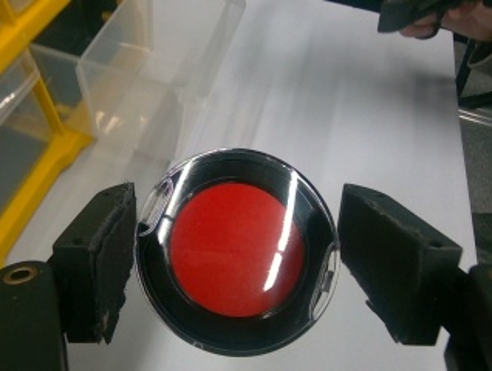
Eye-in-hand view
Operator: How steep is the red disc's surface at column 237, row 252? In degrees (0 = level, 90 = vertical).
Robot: 11°.
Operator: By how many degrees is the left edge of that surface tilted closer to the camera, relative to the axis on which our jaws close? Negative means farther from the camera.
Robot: 4
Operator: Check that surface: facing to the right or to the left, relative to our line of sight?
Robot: Right.
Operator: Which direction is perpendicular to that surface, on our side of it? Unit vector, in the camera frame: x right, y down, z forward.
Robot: [0.17, -0.33, -0.93]
